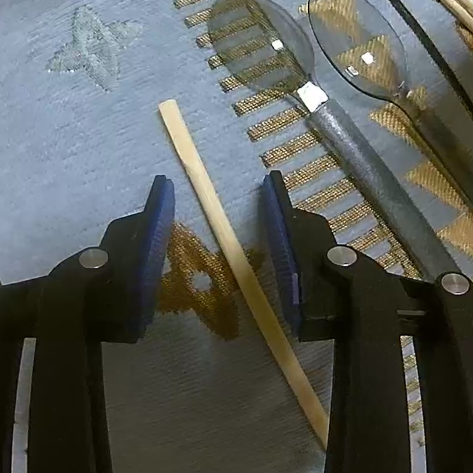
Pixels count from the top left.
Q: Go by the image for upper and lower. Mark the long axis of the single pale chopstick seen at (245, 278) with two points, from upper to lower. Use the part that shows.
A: (165, 100) and (333, 445)
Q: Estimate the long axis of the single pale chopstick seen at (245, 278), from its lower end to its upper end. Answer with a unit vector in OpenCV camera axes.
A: (-0.42, -0.91, -0.01)
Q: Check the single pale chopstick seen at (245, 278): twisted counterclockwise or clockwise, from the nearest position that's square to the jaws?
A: counterclockwise
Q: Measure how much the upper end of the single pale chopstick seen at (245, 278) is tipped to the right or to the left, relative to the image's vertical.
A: to the left by 26 deg
